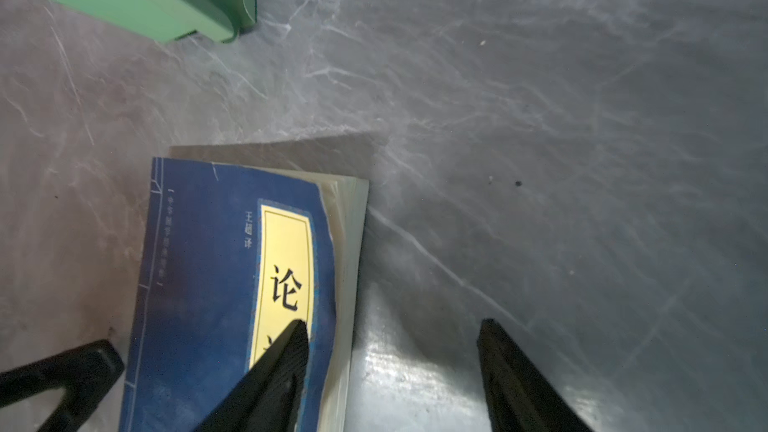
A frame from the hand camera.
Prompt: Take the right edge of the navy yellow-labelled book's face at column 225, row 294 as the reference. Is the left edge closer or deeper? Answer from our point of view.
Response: Deeper.

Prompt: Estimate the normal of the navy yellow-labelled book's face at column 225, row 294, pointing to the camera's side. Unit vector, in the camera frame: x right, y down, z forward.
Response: [-0.42, 0.07, -0.91]

